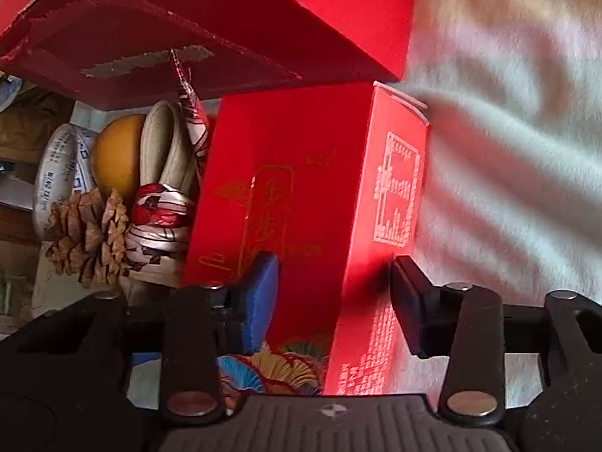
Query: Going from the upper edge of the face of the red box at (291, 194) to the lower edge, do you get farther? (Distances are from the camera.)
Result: no
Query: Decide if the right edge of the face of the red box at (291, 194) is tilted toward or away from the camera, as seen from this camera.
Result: toward
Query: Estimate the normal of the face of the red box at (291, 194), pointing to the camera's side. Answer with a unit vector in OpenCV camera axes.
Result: (-0.61, -0.10, -0.78)
